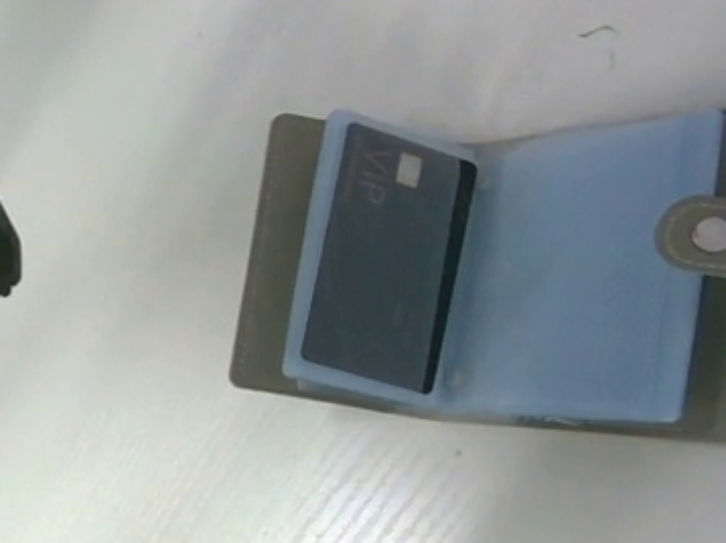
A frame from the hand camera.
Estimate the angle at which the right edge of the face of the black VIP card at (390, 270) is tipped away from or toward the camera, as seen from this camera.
40 degrees away
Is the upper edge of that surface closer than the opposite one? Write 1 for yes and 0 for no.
0
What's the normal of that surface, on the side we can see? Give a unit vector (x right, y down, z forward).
x=0.61, y=-0.12, z=-0.78
